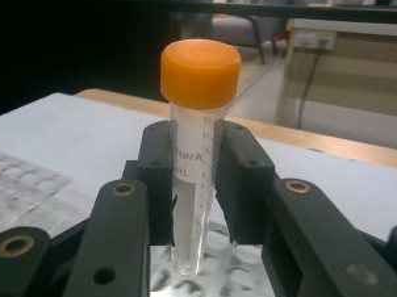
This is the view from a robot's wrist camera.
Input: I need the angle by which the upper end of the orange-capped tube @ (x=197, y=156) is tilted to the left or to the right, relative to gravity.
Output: to the right by 2°
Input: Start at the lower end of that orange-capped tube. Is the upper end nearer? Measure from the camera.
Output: yes
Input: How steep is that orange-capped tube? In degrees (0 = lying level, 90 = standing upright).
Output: 79°
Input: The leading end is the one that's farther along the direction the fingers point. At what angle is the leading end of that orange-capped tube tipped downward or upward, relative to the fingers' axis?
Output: downward by 66°
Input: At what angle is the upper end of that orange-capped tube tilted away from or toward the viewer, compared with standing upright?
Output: toward the viewer by 11°
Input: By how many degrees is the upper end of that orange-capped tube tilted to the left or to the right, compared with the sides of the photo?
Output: to the right by 5°
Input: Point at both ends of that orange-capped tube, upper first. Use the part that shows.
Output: (x=206, y=40) and (x=186, y=275)
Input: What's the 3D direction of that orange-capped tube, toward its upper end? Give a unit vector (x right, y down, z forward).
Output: x=0.06, y=-0.74, z=-0.67
